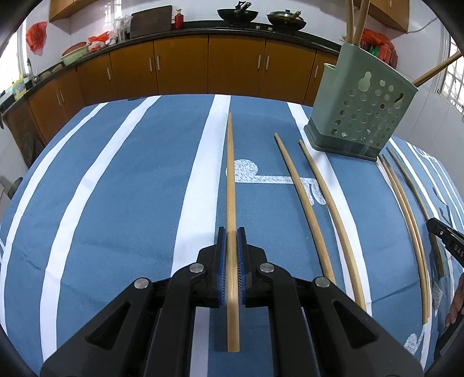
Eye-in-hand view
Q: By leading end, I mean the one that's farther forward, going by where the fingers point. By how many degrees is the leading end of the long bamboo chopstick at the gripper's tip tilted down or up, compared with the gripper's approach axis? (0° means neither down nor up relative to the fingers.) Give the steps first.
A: Ends: upper (229, 112); lower (234, 352)
Axis, lower to upper (right, down, forward): (-0.02, -0.77, 0.63)
Fingers: (-0.01, -0.27, 0.96)
Result: 35° up.
